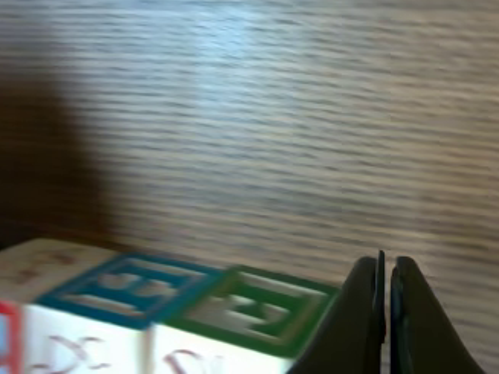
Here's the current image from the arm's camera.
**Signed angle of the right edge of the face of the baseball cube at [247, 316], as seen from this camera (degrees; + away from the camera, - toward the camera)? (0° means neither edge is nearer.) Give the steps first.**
Normal (right, down, forward): x=0.04, y=-0.96, z=-0.27
Result: 1

